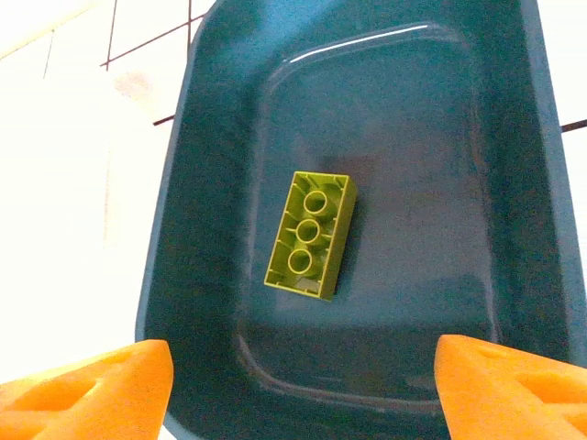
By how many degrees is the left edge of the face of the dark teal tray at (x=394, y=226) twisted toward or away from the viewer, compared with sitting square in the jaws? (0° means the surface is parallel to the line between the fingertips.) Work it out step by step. Normal (right, down, forward): (-0.39, -0.31, -0.87)
Line between the fingertips: (1.00, -0.02, -0.01)
Result: Away by 22°.
